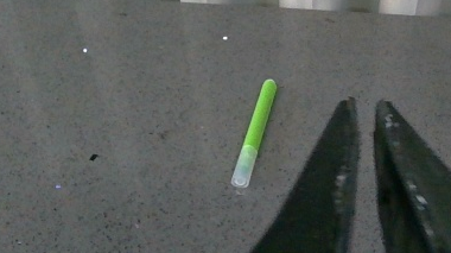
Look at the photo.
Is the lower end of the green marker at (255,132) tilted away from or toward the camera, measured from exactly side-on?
toward the camera
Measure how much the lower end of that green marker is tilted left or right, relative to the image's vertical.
left by 17 degrees
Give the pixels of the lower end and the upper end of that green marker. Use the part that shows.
(238,187) and (272,80)
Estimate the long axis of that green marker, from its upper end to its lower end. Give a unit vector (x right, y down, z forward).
x=-0.27, y=0.71, z=-0.66
